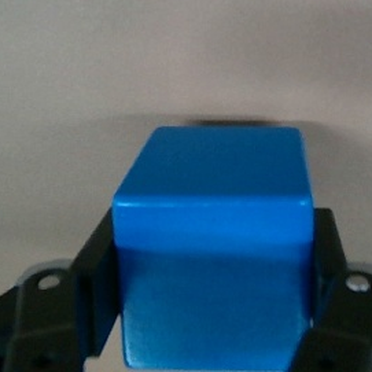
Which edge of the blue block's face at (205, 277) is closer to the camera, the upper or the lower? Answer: the upper edge
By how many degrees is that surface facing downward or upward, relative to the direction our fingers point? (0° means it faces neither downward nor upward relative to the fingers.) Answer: downward by 2 degrees
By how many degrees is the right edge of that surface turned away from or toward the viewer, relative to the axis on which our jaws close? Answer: 0 degrees
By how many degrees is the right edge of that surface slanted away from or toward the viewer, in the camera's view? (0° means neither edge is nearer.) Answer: toward the viewer by 5 degrees
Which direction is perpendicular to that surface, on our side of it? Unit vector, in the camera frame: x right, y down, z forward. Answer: [-0.12, 0.39, -0.91]
